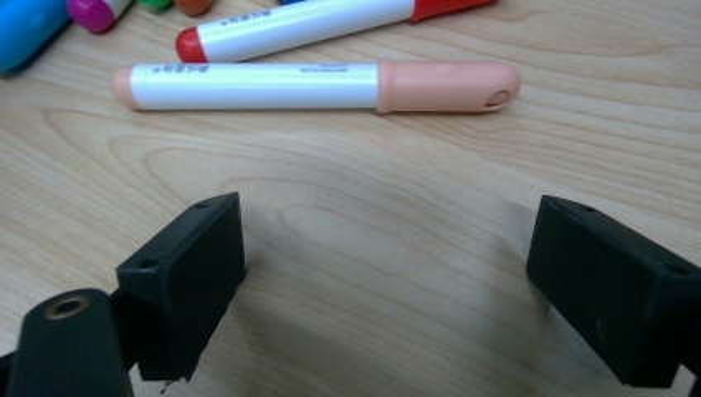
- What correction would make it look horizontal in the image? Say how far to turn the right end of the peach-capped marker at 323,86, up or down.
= Turn it down by 1 degree
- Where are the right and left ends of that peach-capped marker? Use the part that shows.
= 519,83 and 113,90
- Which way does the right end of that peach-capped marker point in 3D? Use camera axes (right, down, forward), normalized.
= (1.00, 0.00, -0.04)
